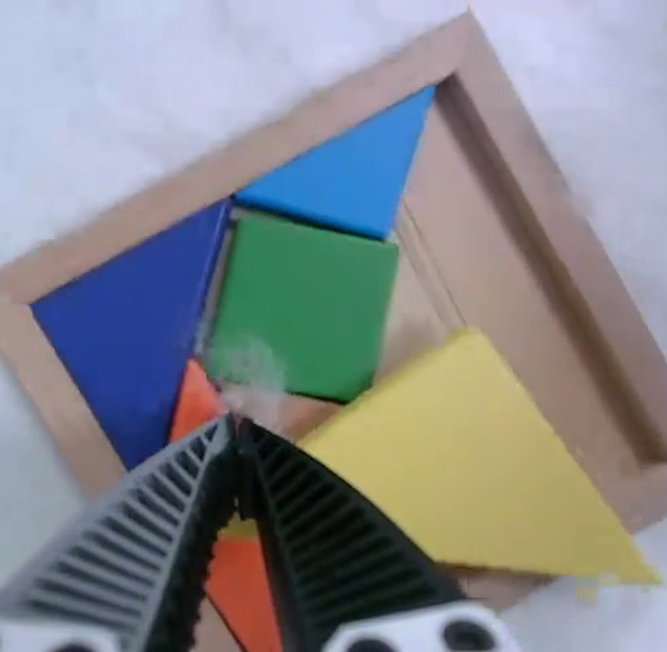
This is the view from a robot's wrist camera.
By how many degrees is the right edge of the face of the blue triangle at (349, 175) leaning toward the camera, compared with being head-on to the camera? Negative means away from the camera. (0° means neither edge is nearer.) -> -8
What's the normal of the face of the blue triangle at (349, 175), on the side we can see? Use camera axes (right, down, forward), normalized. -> [0.11, -0.01, -0.99]
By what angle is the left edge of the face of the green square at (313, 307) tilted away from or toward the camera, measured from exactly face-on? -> toward the camera by 6°
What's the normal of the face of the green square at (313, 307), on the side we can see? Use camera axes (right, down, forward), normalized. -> [0.13, 0.02, -0.99]
